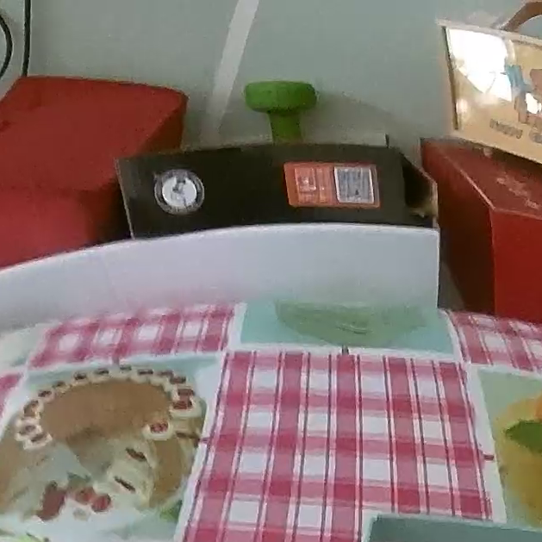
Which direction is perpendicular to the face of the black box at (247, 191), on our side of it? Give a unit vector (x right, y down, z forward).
(0.01, 0.12, -0.99)
